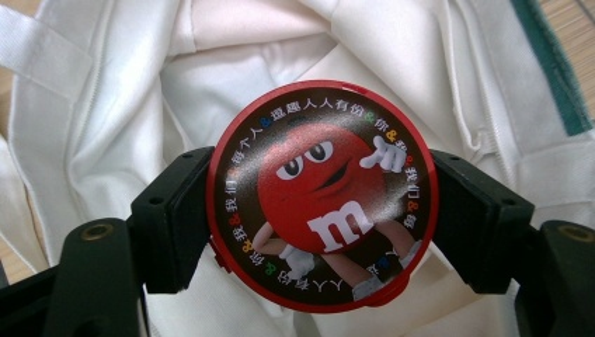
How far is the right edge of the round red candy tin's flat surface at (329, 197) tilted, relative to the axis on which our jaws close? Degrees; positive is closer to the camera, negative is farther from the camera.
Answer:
-1
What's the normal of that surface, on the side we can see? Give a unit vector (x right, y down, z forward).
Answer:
(0.01, -0.10, -1.00)
